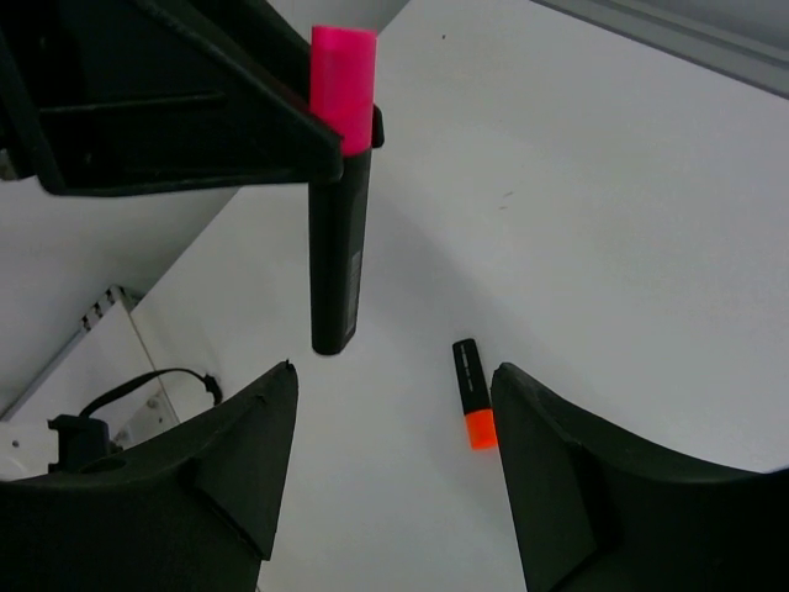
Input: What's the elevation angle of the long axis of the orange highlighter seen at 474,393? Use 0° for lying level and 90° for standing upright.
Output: 2 deg
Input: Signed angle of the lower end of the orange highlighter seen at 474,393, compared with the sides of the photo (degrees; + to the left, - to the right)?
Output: -12
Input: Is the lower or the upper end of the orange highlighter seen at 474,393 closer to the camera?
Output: lower
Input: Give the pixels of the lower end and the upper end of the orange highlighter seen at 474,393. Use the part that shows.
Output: 485,448 and 463,340
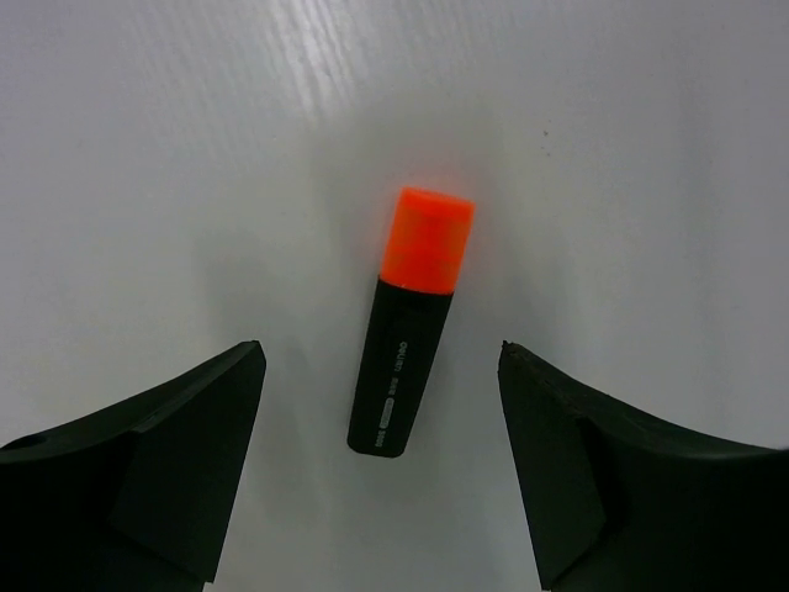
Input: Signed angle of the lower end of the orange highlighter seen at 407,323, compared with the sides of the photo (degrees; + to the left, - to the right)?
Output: 14
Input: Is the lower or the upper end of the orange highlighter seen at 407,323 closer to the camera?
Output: upper
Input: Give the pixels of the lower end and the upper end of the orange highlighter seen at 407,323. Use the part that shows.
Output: 372,456 and 440,193
